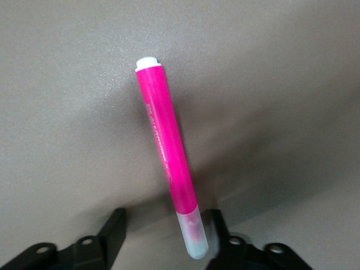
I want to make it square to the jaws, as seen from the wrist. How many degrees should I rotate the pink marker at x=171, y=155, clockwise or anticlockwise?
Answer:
Turn it clockwise by 13°.
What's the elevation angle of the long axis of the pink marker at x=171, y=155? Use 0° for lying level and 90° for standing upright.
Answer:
0°.
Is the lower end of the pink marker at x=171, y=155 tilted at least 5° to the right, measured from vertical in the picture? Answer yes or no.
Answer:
Yes.
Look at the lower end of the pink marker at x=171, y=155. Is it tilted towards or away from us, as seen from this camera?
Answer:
Away.
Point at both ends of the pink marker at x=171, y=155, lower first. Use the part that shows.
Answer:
x=200, y=258 and x=145, y=57
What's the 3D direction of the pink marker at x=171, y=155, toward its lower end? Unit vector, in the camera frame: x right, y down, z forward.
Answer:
(0.24, 0.94, 0.24)
